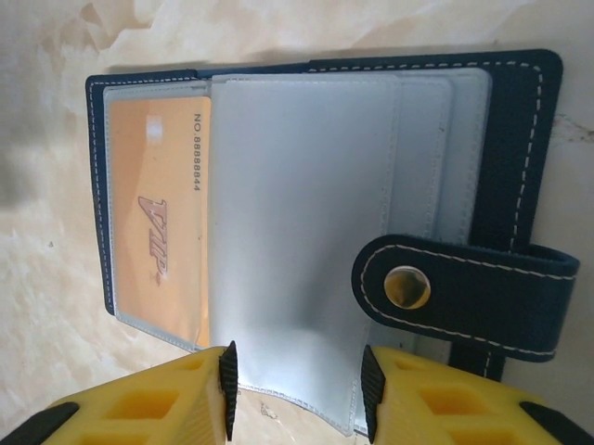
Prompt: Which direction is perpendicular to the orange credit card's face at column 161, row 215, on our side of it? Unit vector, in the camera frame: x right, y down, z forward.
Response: x=-0.53, y=0.13, z=-0.83

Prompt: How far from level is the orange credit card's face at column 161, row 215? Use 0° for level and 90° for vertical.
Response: 1°.

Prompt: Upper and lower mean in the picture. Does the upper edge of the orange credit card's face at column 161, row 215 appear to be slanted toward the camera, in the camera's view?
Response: Yes.

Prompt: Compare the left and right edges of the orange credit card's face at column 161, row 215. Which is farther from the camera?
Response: Left.

